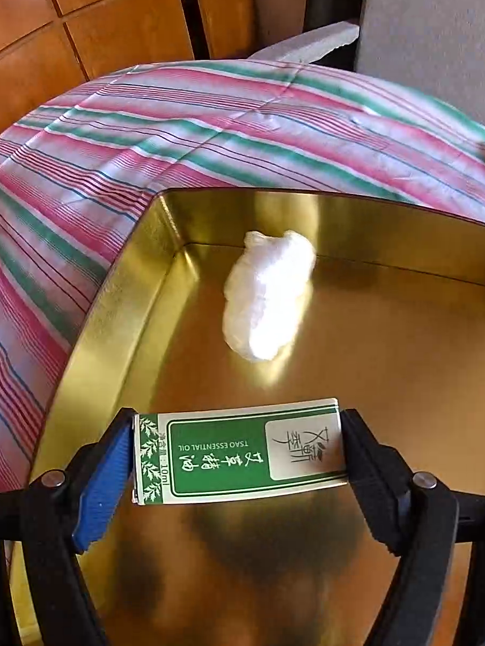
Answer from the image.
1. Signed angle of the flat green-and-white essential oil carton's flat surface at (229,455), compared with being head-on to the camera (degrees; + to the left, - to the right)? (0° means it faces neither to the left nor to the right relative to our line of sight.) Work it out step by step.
Normal (right, down, forward): [0.04, -0.41, -0.91]
Result: 0
